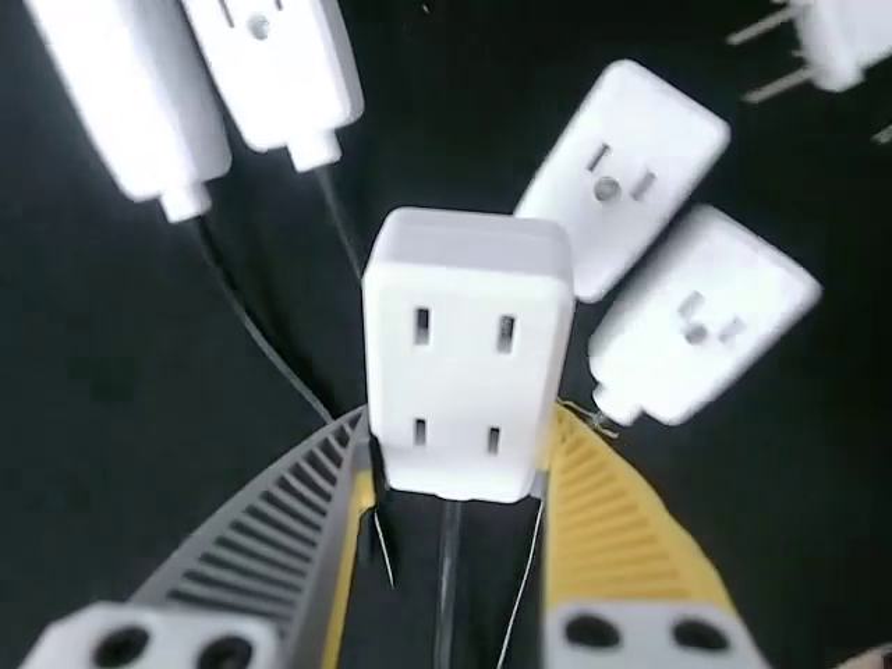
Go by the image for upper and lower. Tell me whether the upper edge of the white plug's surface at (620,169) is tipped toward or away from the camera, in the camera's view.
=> Toward
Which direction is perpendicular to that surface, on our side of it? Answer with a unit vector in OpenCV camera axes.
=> x=-0.11, y=0.41, z=-0.90
